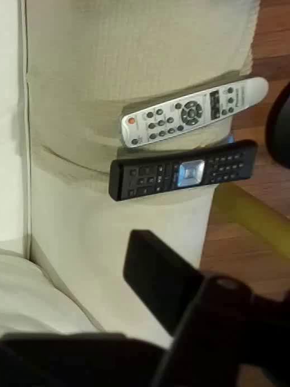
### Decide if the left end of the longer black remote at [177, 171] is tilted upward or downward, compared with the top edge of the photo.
down

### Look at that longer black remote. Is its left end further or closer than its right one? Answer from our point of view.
closer

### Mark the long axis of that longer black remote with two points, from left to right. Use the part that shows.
[107, 183] and [259, 158]

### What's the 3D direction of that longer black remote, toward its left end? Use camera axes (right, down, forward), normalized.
(-0.82, 0.15, -0.55)

